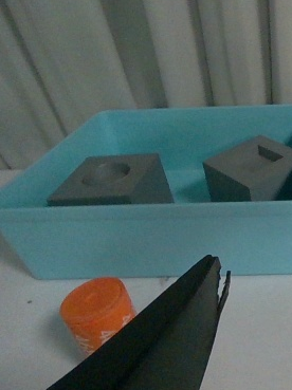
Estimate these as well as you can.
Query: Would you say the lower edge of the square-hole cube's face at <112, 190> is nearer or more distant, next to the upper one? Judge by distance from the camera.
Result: nearer
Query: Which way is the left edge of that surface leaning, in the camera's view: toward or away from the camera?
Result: away
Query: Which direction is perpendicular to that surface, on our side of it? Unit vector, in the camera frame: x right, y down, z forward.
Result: x=-0.28, y=-0.81, z=-0.52
